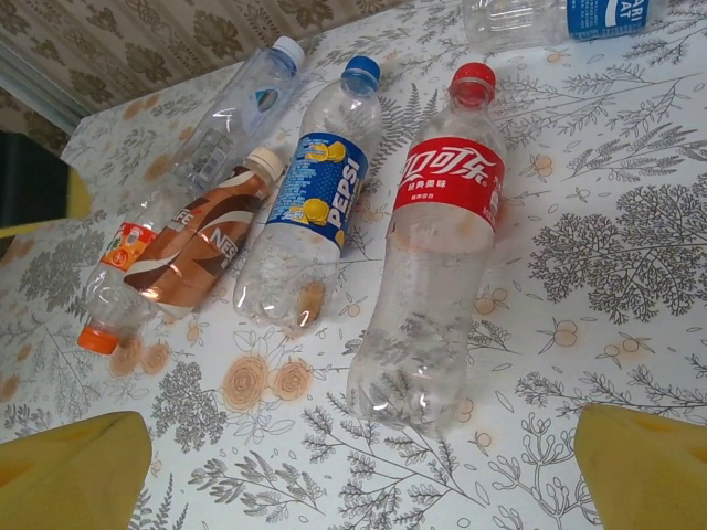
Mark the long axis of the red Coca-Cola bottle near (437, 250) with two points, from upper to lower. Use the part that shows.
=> (479, 63) and (397, 427)
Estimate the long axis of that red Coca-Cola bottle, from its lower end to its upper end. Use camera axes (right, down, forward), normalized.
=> [0.26, -0.94, 0.24]
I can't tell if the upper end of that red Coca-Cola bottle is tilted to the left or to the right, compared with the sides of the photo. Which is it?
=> Right.
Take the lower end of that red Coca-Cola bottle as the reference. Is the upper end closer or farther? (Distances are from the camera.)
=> Farther.
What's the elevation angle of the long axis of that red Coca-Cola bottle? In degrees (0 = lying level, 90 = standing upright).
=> 6°.
